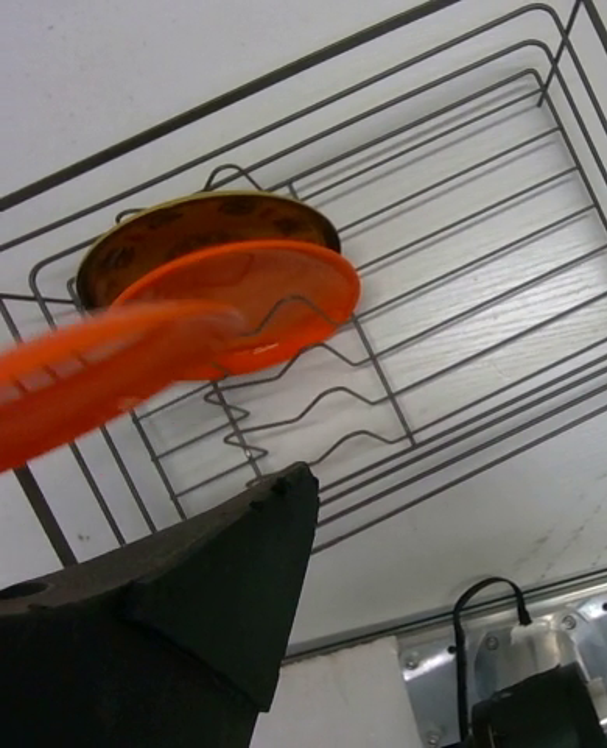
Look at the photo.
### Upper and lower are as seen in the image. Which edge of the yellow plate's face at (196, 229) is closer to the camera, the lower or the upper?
the upper edge

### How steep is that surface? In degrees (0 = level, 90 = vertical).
62 degrees

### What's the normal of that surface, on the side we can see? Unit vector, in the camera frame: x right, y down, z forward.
x=0.20, y=0.83, z=-0.52

